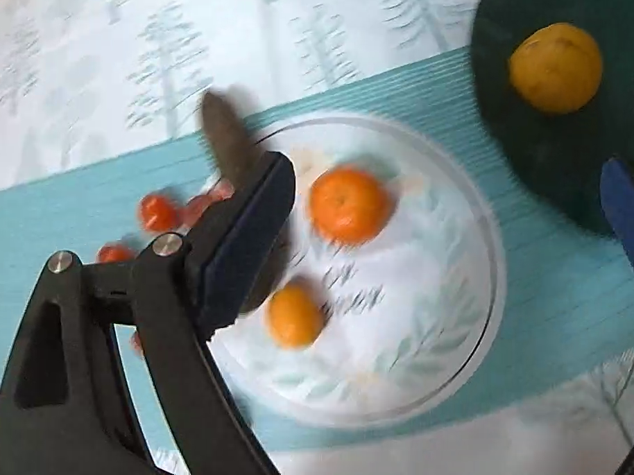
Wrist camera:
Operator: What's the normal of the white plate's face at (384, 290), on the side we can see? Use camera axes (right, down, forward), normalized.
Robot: (-0.28, -0.07, -0.96)
